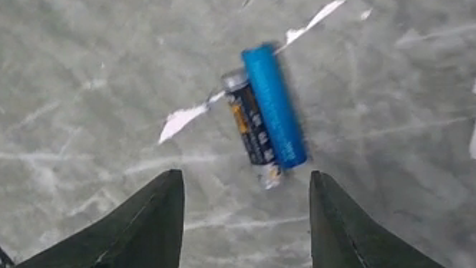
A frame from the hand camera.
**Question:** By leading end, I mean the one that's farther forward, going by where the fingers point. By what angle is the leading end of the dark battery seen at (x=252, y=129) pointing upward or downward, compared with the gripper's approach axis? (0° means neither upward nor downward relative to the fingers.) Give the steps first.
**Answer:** Ends: upper (x=231, y=72); lower (x=273, y=187)
Axis, lower to upper (right, down, forward): (-0.34, -0.92, -0.20)
Fingers: (0.04, -0.79, 0.62)
Result: 52 deg upward

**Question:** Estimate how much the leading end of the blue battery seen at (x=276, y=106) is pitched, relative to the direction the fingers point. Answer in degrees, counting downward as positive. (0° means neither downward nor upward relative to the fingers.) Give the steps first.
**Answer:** Ends: upper (x=256, y=46); lower (x=296, y=166)
Axis, lower to upper (right, down, forward): (-0.33, -0.92, -0.23)
Fingers: (0.04, -0.79, 0.62)
Result: -53

